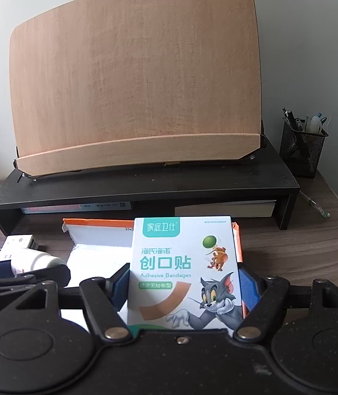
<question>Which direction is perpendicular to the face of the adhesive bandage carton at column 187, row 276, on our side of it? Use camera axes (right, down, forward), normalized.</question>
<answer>[-0.07, -0.62, -0.78]</answer>
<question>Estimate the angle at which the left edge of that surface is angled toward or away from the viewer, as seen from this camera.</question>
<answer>away from the viewer by 1°</answer>
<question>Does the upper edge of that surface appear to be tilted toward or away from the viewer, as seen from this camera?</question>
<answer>away from the viewer</answer>
